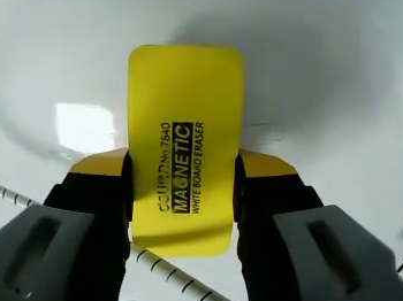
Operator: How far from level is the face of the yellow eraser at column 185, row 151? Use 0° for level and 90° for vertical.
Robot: 5°
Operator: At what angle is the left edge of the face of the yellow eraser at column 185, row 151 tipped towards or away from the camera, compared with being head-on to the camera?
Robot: 1° towards the camera
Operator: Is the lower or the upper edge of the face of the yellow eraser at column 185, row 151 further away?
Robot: the lower edge
